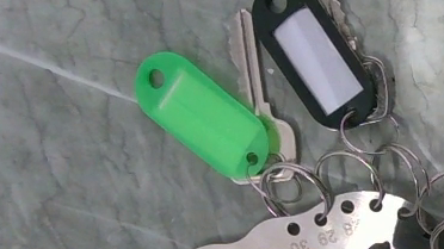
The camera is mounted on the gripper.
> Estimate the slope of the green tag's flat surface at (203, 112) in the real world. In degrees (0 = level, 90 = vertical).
0°
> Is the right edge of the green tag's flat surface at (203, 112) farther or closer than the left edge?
closer
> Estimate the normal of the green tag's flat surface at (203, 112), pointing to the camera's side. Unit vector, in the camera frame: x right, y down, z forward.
[-0.42, 0.07, -0.90]
